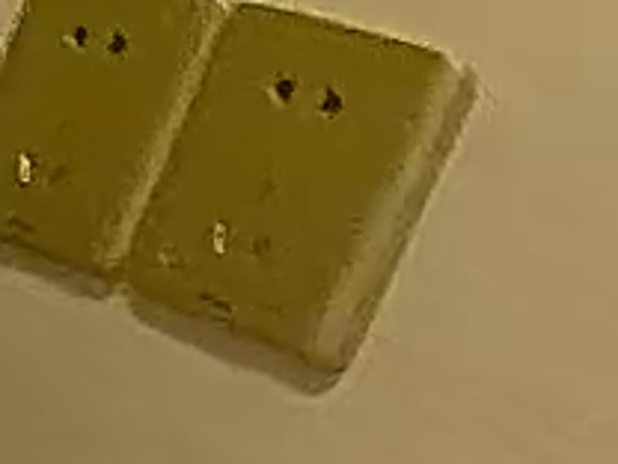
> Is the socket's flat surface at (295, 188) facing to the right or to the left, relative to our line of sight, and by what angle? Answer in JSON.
{"direction": "left", "degrees": 46}
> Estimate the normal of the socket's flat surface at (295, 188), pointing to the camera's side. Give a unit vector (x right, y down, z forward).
x=-0.67, y=-0.31, z=-0.67
